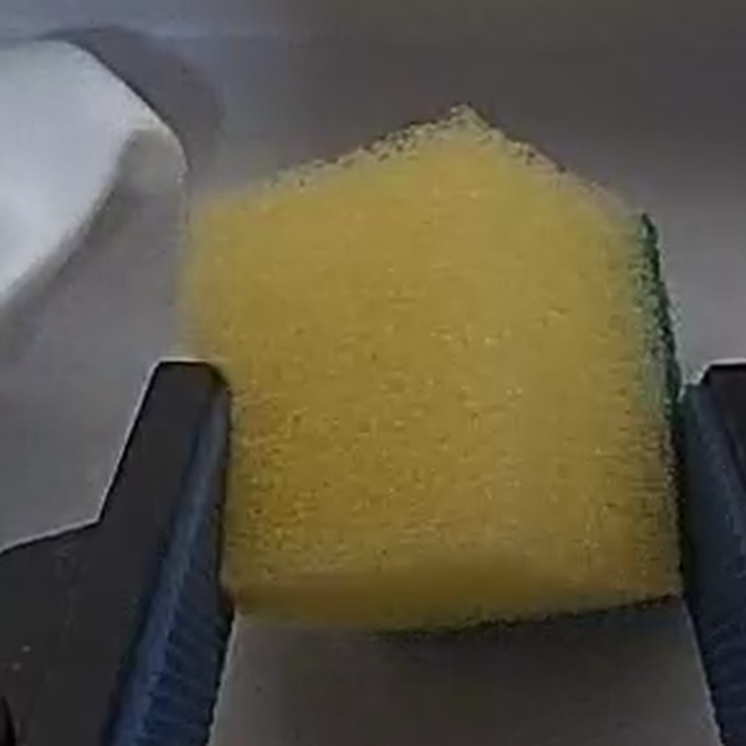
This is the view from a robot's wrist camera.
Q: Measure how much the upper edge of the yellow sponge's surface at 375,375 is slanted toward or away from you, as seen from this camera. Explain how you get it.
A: Normal (right, down, forward): [-0.42, -0.37, -0.83]
Result: away from me by 24°
